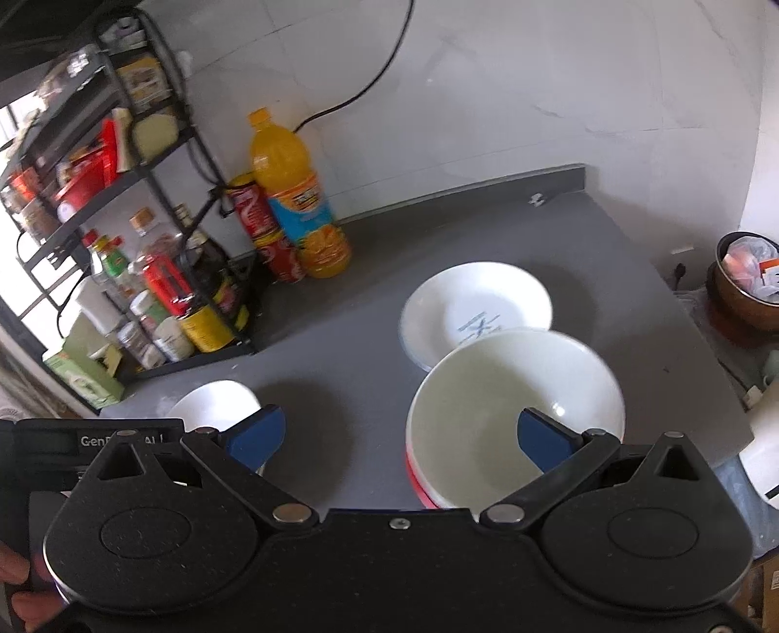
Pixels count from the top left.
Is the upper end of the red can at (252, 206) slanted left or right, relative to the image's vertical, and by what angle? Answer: 25° left
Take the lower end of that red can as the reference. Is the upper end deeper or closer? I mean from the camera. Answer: Closer
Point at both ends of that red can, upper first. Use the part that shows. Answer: (238, 175) and (266, 237)
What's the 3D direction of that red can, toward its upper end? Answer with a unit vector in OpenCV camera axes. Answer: x=-0.25, y=-0.73, z=-0.64
